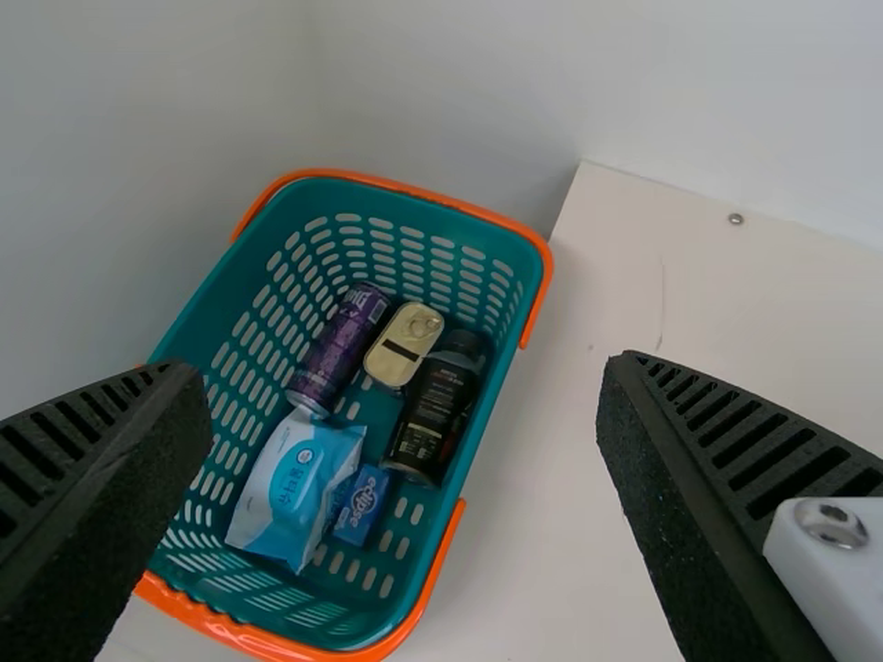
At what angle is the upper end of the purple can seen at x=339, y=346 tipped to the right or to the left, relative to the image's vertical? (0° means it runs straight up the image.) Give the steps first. Ends: upper x=376, y=286; lower x=301, y=409
Result: To the right by 31°
